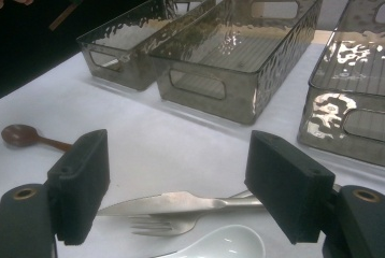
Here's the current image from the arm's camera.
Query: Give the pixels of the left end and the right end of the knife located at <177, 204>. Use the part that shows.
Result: <97, 208> and <261, 200>
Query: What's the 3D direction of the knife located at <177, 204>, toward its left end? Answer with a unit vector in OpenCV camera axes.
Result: [-1.00, 0.09, -0.03]
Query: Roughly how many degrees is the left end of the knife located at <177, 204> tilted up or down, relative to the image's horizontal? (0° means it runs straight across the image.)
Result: 3° down.
